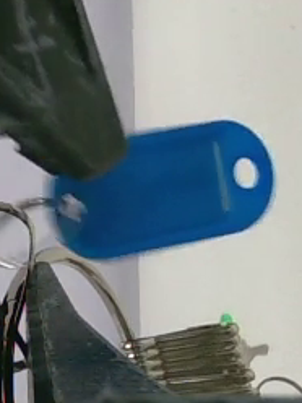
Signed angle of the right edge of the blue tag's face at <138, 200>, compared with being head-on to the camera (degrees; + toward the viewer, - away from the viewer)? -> -29
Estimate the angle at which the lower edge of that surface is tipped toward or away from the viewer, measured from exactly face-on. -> toward by 4 degrees
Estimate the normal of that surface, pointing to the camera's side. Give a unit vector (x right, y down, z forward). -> [0.49, -0.06, -0.87]
